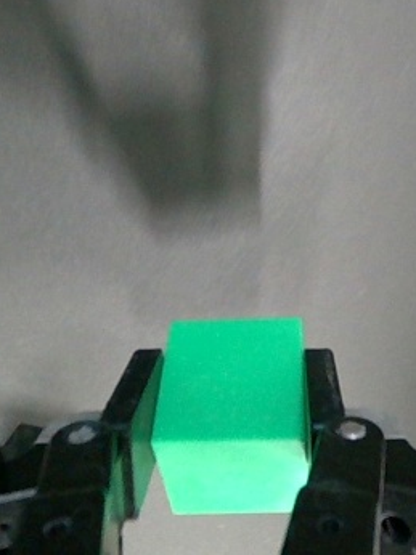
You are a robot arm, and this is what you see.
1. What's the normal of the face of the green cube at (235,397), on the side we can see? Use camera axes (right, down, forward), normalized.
[-0.07, -0.70, -0.71]
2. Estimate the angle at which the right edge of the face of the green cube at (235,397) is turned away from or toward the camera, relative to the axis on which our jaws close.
Away by 1 deg.
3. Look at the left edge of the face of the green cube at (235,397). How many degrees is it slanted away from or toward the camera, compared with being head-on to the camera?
Away by 3 deg.
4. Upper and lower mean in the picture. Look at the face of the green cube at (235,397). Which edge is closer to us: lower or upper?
Lower.
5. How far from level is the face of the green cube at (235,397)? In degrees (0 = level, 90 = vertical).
87 deg.
